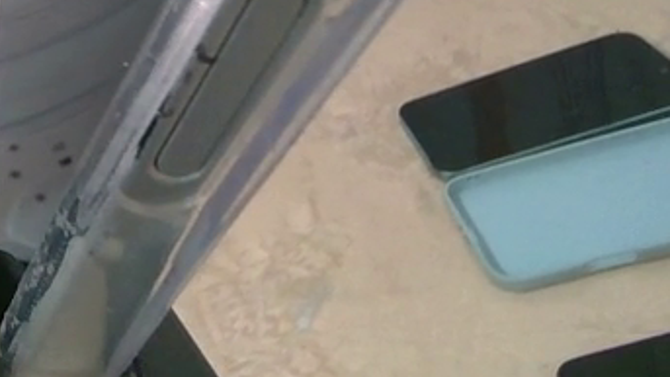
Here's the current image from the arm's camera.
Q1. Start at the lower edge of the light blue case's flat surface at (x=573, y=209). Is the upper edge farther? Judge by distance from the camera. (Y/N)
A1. Y

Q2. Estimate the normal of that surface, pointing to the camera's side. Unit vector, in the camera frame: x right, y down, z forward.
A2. x=-0.19, y=-0.65, z=-0.74

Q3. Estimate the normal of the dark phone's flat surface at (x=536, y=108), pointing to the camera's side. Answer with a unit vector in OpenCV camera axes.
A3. x=-0.19, y=-0.65, z=-0.73

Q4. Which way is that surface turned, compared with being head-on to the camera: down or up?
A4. Up

